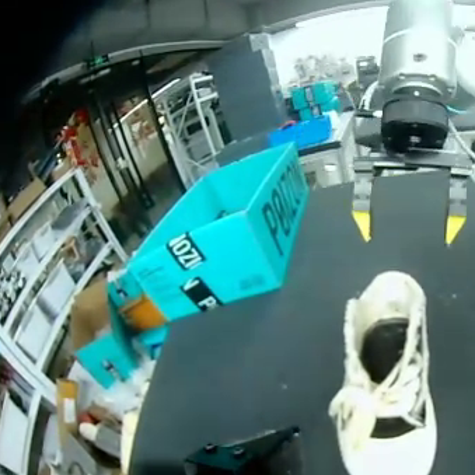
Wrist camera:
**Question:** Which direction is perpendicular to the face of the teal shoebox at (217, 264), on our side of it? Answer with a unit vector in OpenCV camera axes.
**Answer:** (-0.26, 0.53, -0.80)

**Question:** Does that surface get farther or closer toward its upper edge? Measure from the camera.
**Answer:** Closer

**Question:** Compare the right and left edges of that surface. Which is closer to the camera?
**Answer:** Right

